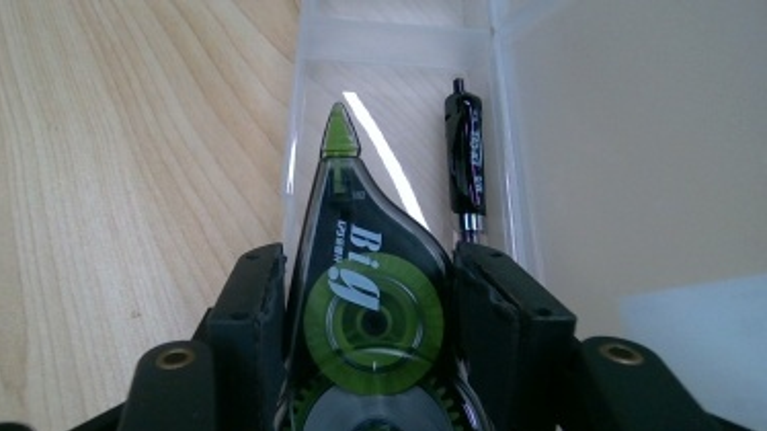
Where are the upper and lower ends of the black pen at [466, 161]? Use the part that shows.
[461, 78] and [470, 241]
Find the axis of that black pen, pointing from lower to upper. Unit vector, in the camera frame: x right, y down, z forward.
(-0.03, -0.97, 0.23)
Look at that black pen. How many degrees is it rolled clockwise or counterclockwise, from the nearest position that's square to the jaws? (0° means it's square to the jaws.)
0 degrees
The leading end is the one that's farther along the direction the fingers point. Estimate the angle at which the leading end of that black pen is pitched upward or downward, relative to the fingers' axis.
Up by 62 degrees
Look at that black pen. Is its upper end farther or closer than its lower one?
Farther
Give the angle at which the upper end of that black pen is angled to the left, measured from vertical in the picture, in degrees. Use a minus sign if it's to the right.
3
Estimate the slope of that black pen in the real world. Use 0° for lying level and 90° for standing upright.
11 degrees
